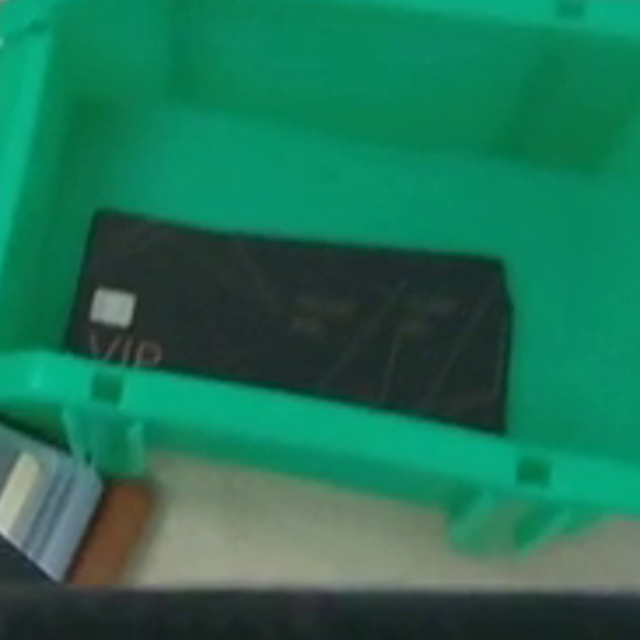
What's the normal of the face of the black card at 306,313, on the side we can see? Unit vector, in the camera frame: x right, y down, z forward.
[0.12, -0.31, -0.94]
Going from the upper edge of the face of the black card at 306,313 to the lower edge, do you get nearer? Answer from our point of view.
yes
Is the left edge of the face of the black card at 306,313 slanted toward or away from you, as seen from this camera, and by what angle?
6 degrees toward
